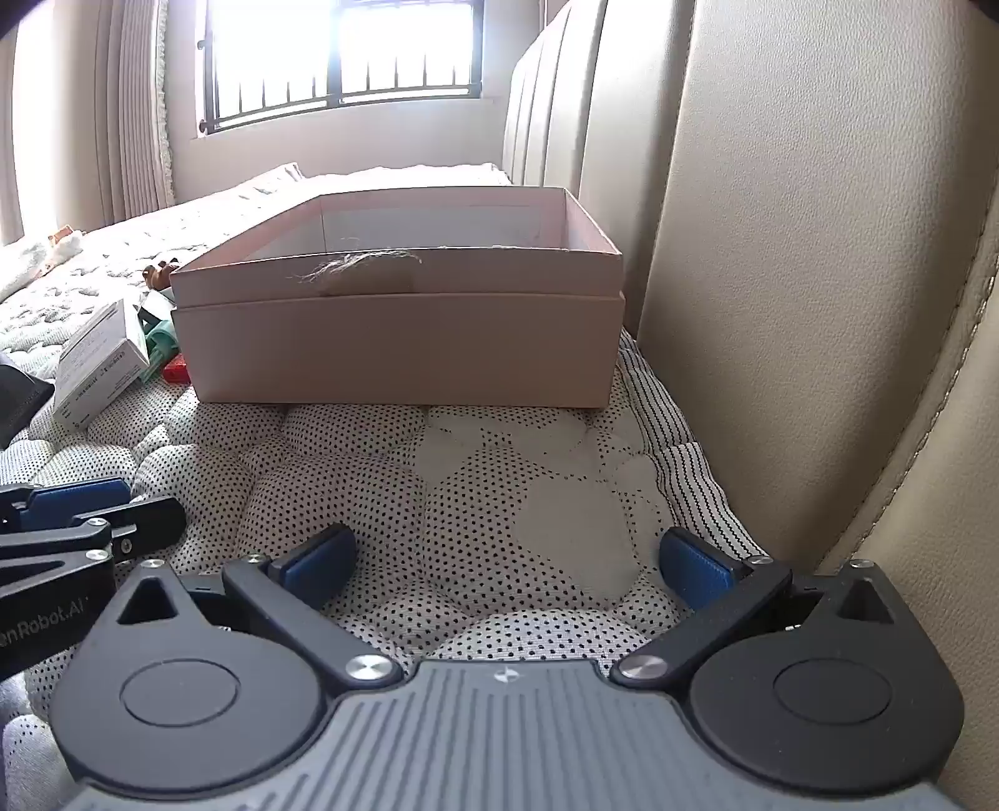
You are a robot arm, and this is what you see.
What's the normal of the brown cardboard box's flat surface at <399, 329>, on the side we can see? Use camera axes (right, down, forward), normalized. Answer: x=-0.02, y=0.54, z=-0.84
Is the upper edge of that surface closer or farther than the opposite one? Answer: closer
